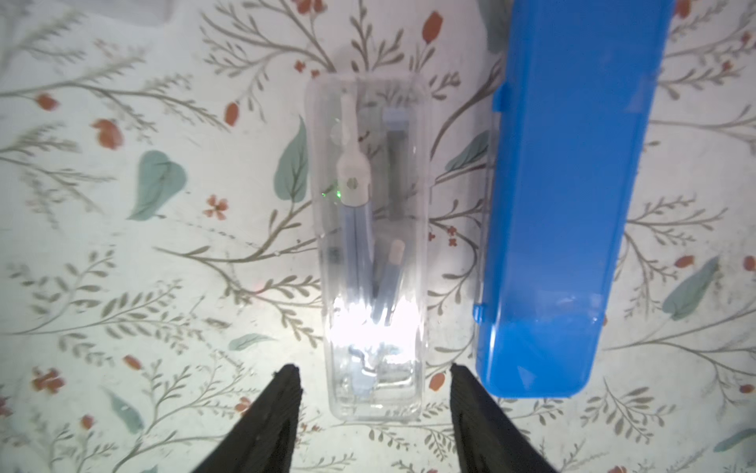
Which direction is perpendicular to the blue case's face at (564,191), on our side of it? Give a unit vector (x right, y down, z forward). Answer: [0.02, 0.26, -0.96]
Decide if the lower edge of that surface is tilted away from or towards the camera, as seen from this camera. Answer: away from the camera
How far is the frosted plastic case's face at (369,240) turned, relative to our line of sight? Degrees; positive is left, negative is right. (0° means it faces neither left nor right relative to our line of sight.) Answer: 0
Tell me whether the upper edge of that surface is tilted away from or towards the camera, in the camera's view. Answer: towards the camera
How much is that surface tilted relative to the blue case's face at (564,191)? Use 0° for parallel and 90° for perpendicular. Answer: 1°
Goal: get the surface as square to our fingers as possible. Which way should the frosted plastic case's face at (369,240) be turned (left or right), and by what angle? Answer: turn it 1° left
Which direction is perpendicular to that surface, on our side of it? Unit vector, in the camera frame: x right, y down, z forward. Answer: [0.03, 0.28, -0.96]
